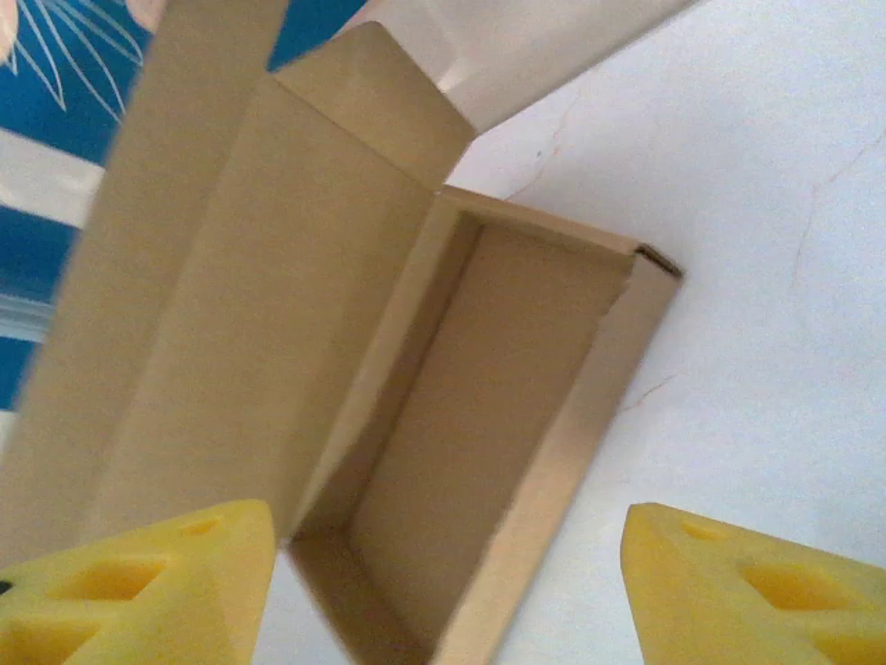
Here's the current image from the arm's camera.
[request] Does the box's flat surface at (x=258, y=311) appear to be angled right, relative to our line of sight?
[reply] Yes.
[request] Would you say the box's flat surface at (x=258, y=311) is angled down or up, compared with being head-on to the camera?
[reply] Down.
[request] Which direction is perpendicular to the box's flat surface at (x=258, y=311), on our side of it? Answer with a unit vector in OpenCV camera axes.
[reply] x=0.77, y=0.42, z=-0.48
